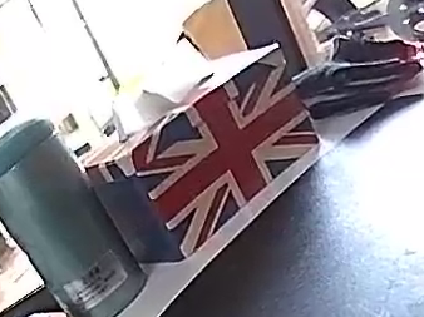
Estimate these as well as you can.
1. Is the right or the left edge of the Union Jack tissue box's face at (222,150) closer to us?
left
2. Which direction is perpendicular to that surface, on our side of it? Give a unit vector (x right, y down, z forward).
x=0.56, y=-0.06, z=-0.82
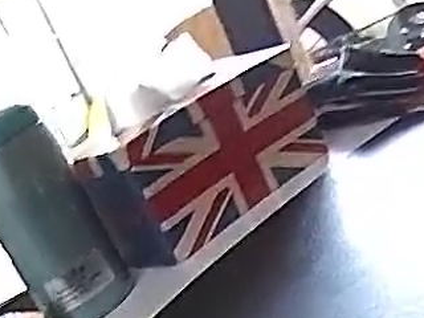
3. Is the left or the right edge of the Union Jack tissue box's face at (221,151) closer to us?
left
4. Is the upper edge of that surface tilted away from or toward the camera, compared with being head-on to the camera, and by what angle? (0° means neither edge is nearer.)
5 degrees away
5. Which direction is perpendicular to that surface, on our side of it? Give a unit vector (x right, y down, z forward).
x=0.59, y=-0.06, z=-0.80
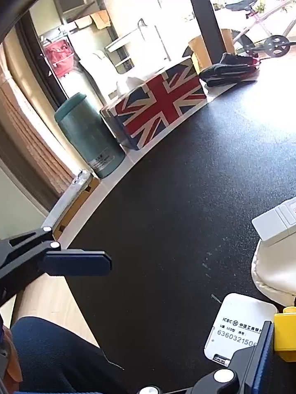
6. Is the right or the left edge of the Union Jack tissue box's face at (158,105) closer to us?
left
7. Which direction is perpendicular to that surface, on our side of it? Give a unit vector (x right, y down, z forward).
x=0.41, y=0.28, z=-0.87
